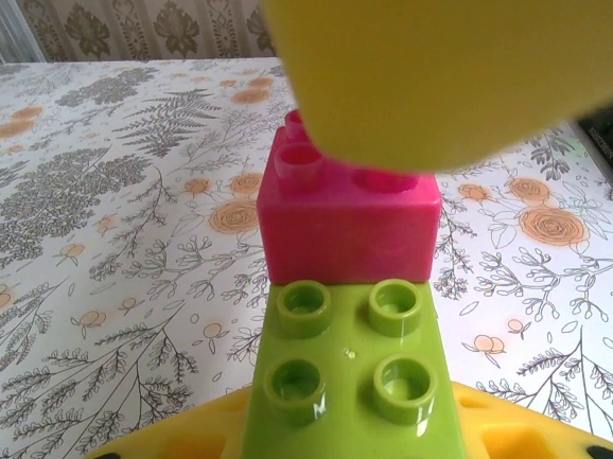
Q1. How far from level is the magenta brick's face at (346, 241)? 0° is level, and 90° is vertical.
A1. 86°

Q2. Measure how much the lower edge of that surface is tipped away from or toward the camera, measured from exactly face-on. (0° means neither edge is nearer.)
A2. 36° away from the camera

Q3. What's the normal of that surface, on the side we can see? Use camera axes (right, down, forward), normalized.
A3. x=-0.07, y=0.57, z=-0.82

